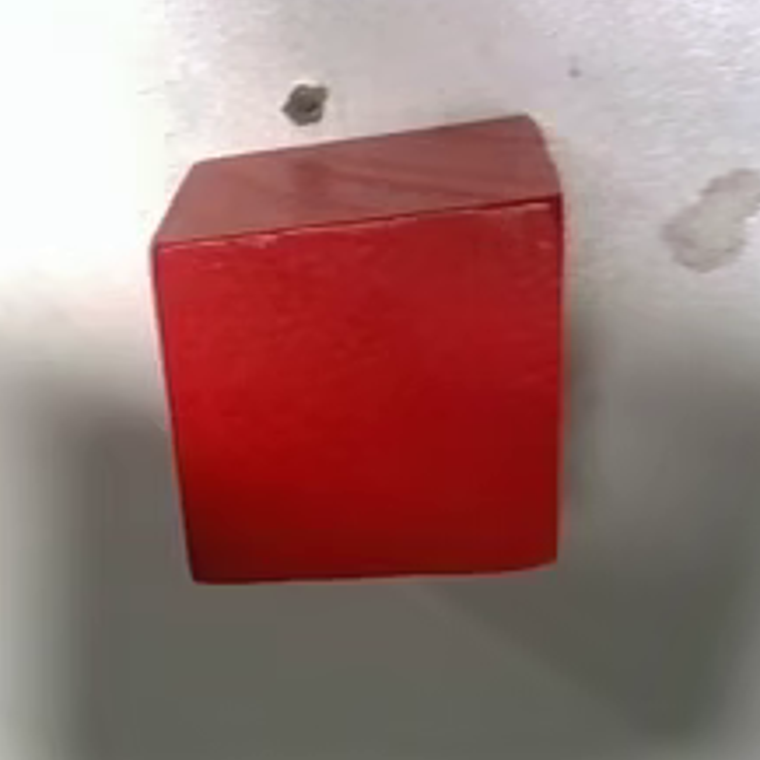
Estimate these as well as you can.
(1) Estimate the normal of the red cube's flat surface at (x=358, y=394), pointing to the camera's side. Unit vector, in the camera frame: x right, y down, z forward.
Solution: x=0.00, y=0.29, z=-0.96
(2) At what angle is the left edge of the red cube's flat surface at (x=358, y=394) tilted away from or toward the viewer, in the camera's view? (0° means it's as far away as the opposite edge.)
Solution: 1 degree away from the viewer
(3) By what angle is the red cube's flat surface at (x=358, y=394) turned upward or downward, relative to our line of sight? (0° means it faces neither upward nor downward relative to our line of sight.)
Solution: 17 degrees downward
